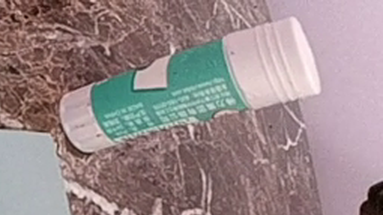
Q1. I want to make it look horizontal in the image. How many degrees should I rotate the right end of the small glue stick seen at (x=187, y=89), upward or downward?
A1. Turn it down by 18°.

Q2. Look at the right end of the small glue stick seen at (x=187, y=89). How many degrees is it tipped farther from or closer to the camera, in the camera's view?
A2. Closer by 23°.

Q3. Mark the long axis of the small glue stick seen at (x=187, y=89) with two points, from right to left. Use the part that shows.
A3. (x=312, y=52) and (x=66, y=132)

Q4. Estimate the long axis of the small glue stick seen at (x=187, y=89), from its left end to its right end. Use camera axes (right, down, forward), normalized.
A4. [0.88, -0.30, -0.37]

